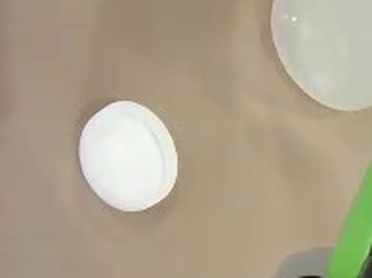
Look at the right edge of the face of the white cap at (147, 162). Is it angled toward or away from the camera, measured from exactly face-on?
away from the camera
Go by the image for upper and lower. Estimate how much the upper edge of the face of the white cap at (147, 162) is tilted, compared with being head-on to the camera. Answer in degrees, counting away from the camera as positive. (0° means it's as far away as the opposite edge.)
13
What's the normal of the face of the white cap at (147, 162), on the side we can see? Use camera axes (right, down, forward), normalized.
x=0.55, y=-0.23, z=-0.81
